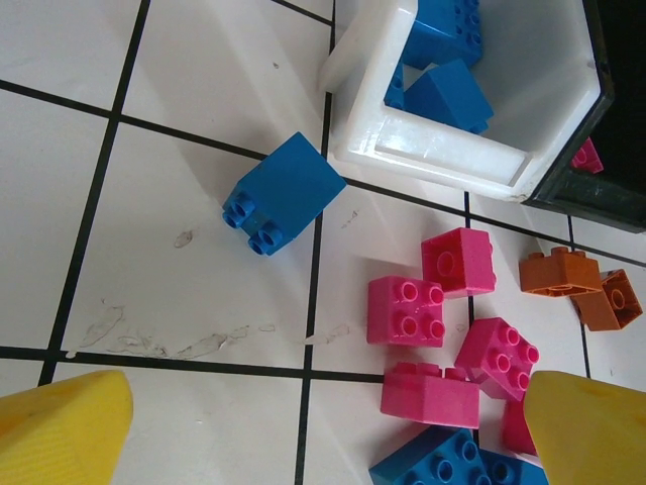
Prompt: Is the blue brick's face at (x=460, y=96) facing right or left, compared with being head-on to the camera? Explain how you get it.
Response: Normal (right, down, forward): [0.41, -0.22, -0.89]
Result: right

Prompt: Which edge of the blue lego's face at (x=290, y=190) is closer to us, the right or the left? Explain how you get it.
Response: Normal (right, down, forward): [0.41, -0.23, -0.88]
Result: the left edge

